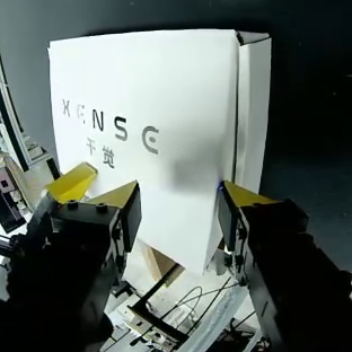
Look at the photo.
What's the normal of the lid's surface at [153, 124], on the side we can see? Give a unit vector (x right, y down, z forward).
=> x=-0.61, y=0.39, z=-0.69
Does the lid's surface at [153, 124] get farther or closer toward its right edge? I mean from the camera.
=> closer
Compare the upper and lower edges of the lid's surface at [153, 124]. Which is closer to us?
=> the upper edge
